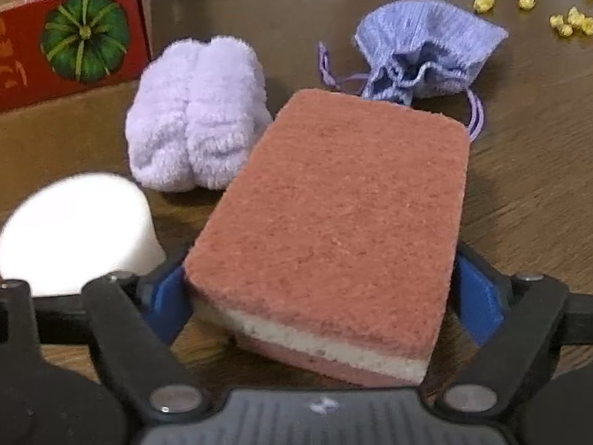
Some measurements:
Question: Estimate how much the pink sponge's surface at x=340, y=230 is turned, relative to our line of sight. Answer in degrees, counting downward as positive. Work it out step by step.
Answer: Normal (right, down, forward): x=-0.01, y=-0.67, z=-0.74
Result: -41

